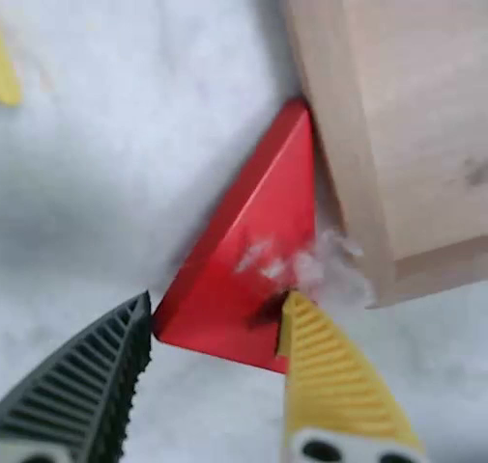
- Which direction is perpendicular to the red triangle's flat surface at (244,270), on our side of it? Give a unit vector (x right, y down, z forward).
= [0.39, 0.45, -0.80]
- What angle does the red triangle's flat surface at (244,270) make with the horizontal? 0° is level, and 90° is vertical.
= 16 degrees
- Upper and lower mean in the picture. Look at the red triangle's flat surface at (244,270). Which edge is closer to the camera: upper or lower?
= upper
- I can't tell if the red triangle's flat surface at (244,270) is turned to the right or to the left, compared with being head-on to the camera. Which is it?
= right
